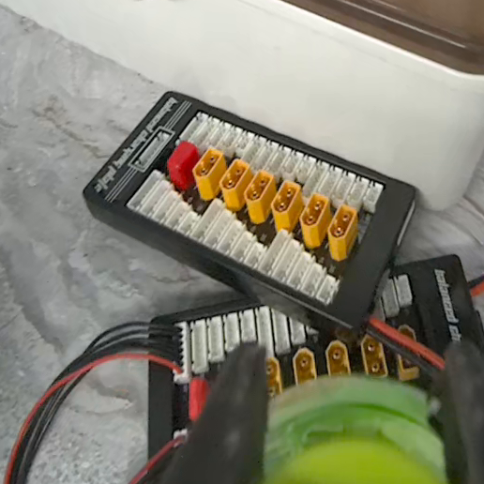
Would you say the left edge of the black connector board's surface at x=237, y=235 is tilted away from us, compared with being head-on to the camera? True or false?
true
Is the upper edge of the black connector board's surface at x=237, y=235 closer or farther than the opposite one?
farther
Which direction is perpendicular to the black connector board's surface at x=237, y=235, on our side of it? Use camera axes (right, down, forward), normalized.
(-0.18, -0.44, -0.88)
